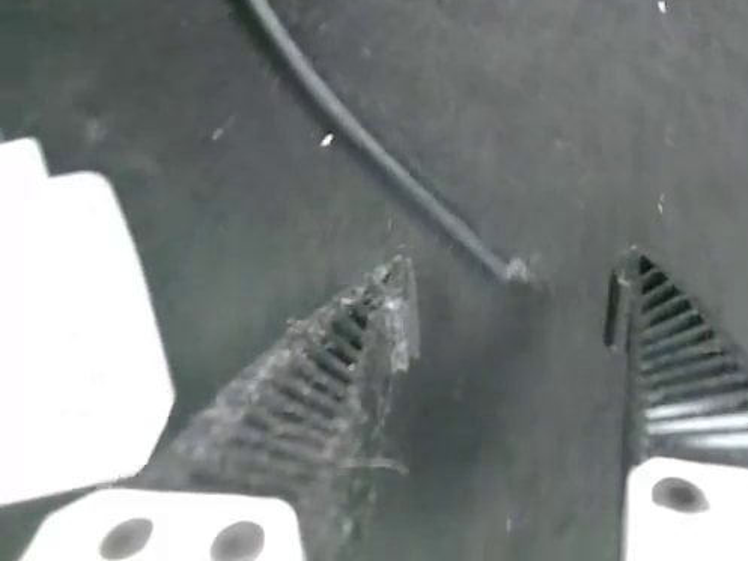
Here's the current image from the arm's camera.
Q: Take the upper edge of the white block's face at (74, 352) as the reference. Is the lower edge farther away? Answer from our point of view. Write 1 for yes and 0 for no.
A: 1
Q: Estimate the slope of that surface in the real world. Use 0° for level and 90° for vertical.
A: 1°
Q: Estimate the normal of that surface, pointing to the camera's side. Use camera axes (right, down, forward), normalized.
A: [0.09, 0.38, -0.92]
